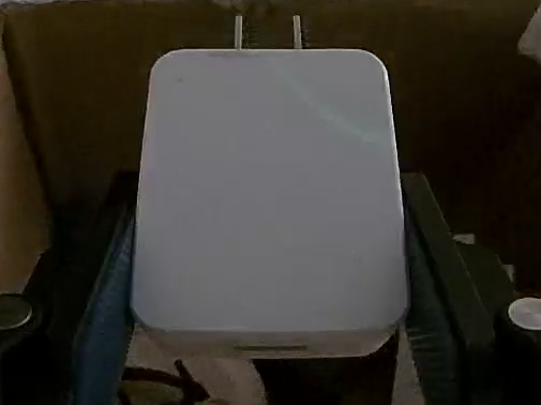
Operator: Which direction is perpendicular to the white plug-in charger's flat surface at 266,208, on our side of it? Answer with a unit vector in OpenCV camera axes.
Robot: x=0.03, y=-0.37, z=-0.93
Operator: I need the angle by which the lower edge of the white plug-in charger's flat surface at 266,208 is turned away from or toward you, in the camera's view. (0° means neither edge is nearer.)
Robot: 21 deg toward
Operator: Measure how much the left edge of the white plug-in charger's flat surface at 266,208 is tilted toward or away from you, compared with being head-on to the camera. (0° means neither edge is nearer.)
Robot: 1 deg toward
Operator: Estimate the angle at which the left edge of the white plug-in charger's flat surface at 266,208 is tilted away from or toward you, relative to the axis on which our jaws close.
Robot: 1 deg toward
